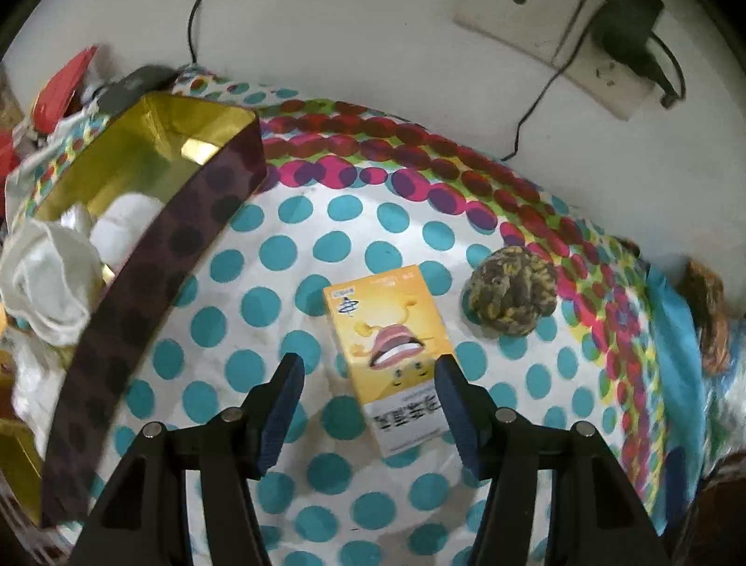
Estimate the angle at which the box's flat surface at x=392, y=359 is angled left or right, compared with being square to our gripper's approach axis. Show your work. Normal (right, down, forward): [0.08, -0.35, -0.93]
Fingers: [-0.03, -0.27, 0.96]
Result: 4 degrees right.
